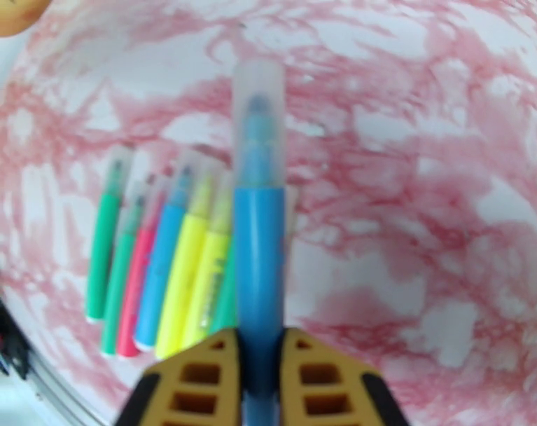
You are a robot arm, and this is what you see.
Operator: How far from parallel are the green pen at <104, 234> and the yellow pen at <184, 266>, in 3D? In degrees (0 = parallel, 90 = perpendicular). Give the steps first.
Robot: Ends: upper <125, 146>; lower <94, 322>
Axis, lower to upper (right, down, forward): x=0.14, y=-0.97, z=0.18
Other ends: upper <209, 171>; lower <165, 359>
Other axis, lower to upper: x=0.25, y=-0.96, z=0.09
Result: 8°
